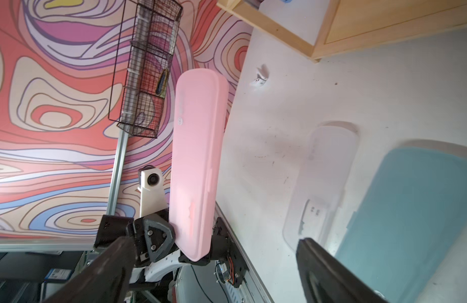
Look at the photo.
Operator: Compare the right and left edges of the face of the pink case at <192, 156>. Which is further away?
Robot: The left edge.
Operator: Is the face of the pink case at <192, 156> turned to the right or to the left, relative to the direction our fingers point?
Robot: To the left.
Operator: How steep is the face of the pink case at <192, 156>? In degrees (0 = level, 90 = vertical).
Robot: 29°.
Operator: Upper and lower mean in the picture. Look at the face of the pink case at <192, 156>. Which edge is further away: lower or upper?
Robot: The lower edge.
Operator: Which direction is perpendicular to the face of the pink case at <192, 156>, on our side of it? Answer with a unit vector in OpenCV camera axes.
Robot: x=-0.59, y=0.08, z=-0.81
